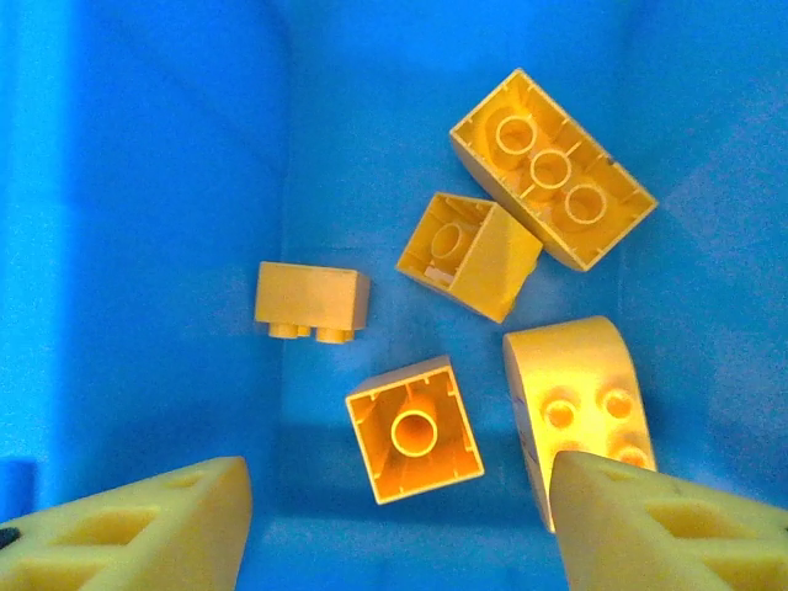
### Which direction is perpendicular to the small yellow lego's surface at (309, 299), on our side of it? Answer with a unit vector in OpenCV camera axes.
(-0.09, -0.03, -1.00)

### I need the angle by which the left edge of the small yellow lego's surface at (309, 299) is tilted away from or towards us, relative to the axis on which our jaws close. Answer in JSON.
{"direction": "away", "degrees": 4}

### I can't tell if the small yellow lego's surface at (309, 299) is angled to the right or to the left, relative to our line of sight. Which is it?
Left.

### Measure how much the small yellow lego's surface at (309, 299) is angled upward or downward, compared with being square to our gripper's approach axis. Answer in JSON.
{"direction": "up", "degrees": 27}

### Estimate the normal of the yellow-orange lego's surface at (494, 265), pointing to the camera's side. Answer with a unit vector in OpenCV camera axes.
(0.40, 0.30, -0.87)

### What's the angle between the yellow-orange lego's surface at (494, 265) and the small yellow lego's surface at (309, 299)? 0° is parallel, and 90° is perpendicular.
35 degrees.

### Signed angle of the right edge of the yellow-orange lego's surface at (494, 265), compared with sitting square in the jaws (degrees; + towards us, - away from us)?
-24

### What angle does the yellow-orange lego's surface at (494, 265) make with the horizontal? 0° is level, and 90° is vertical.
36 degrees.

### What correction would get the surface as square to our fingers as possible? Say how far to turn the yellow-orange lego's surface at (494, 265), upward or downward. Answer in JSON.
{"turn": "down", "degrees": 5}

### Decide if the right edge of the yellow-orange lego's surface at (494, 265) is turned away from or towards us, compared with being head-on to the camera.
Away.

